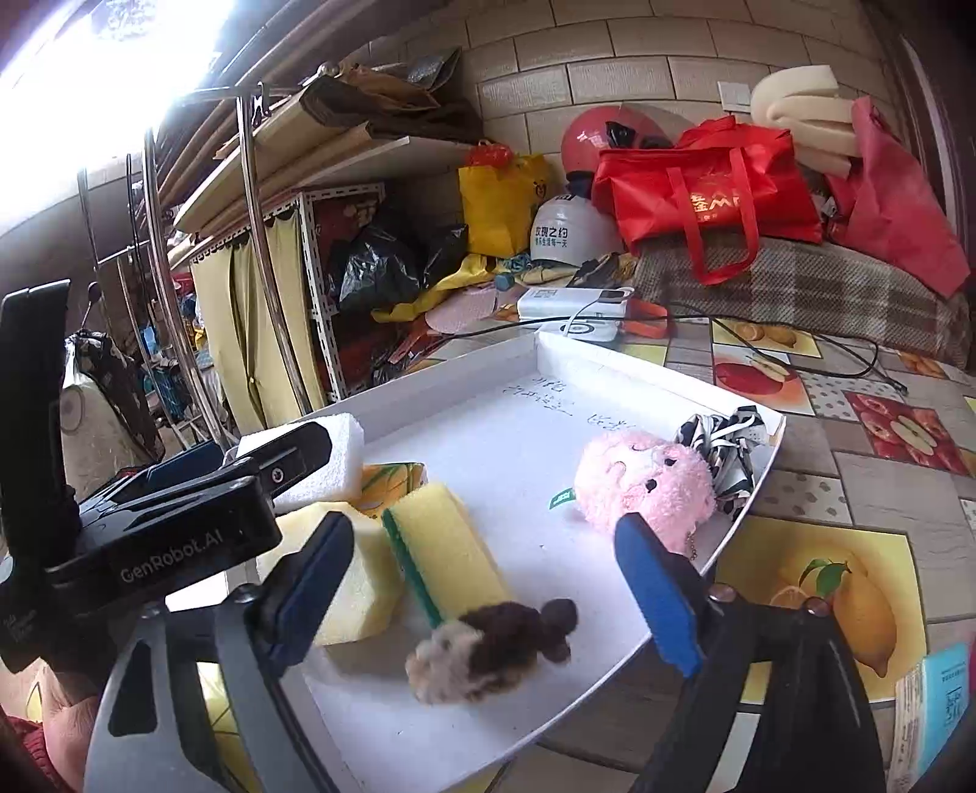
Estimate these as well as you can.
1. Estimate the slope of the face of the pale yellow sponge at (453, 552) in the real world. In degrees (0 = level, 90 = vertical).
21 degrees.
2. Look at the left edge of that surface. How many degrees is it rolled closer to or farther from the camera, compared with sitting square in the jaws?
1 degree farther from the camera.
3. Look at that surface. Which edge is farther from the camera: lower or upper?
The upper edge.
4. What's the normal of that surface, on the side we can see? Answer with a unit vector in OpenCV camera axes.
[0.00, -0.67, -0.74]
